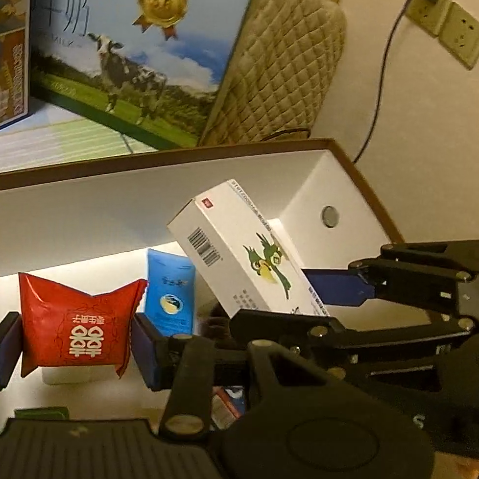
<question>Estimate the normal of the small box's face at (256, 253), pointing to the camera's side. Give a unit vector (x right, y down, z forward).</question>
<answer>(0.60, -0.46, -0.66)</answer>
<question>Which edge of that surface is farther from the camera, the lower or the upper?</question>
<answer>upper</answer>
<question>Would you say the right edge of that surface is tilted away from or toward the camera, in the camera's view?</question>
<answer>away</answer>
